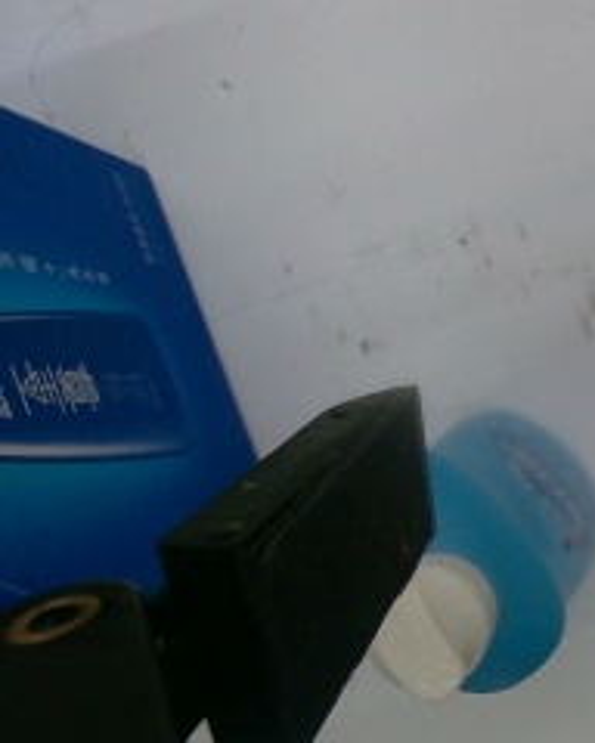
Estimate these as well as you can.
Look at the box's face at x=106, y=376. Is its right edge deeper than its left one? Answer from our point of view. Yes
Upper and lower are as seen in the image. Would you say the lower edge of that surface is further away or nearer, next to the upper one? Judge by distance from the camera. Nearer
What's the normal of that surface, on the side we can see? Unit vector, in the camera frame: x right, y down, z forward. x=0.82, y=-0.34, z=-0.45
